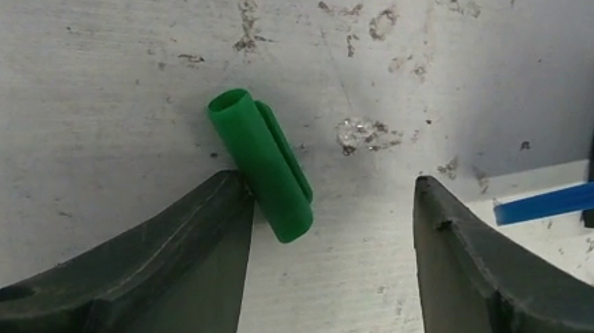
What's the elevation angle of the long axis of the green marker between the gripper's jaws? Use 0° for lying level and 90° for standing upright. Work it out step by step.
Ends: lower x=305, y=232; upper x=227, y=91
Axis, upper to lower (right, down, forward): x=0.40, y=0.77, z=0.50
Up: x=0.42, y=0.37, z=-0.83
Result: 3 deg
